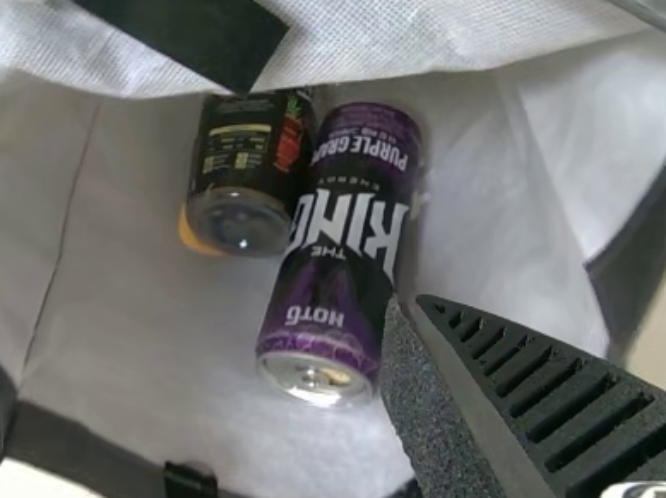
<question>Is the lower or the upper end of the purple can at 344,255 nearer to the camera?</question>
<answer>Lower.</answer>
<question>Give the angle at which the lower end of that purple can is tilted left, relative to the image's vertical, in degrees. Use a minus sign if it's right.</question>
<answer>14</answer>
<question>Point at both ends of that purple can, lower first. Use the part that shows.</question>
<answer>308,402 and 380,104</answer>
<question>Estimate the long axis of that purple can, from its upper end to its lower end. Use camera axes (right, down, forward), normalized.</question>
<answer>(-0.20, 0.81, -0.56)</answer>
